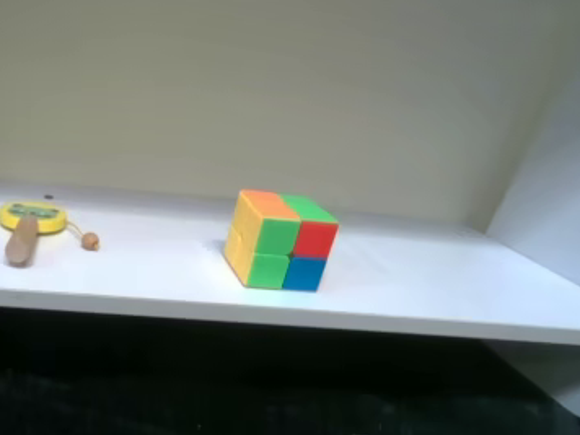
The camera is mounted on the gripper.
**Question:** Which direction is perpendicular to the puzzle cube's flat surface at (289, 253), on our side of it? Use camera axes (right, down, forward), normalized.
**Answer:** [0.34, 0.40, -0.85]

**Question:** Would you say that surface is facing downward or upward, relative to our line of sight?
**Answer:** down

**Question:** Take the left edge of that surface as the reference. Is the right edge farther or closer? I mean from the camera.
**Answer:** farther

